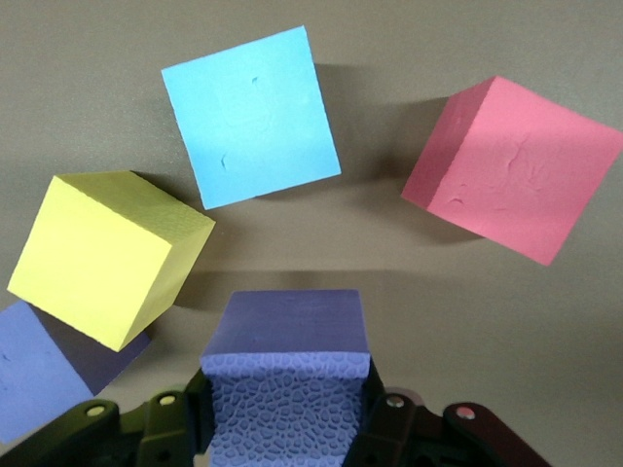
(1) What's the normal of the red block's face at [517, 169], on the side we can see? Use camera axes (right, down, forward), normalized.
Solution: (-0.07, 0.18, -0.98)
